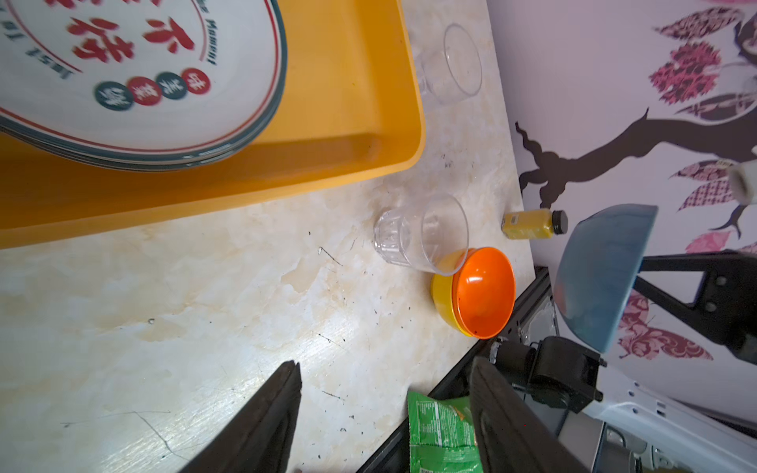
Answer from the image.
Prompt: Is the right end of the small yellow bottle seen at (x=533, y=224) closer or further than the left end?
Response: closer

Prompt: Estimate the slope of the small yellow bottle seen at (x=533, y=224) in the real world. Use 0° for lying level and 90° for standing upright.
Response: 89°

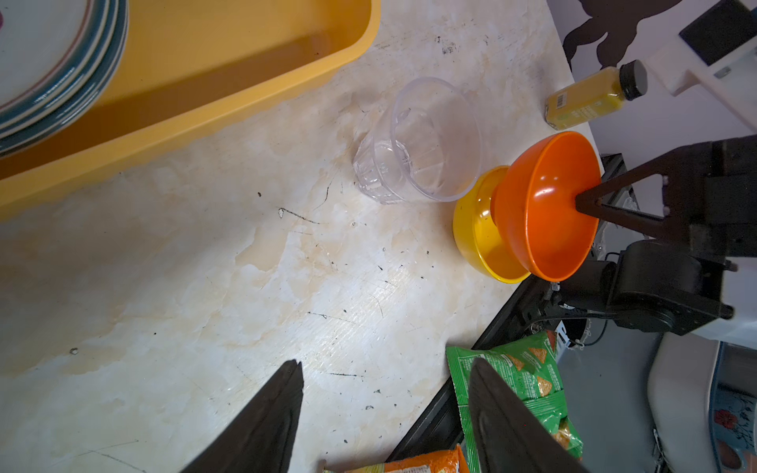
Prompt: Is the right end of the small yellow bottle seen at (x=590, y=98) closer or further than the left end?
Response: closer

